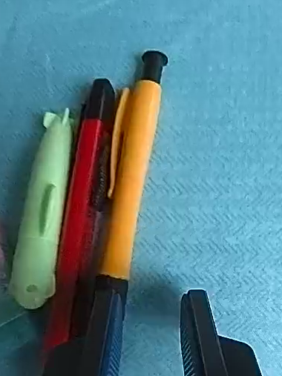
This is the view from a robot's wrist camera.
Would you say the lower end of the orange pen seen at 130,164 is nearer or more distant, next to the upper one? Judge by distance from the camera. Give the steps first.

Ends: lower 112,278; upper 149,50
Axis, upper to lower (right, down, forward): (-0.14, 0.94, -0.30)
Result: nearer

